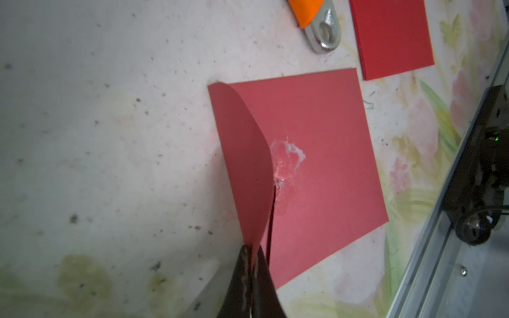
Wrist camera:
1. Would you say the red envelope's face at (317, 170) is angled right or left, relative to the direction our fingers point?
Right.
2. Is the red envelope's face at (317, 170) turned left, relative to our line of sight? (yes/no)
No.
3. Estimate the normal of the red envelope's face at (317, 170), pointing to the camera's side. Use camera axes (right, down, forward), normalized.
x=0.43, y=0.02, z=-0.90
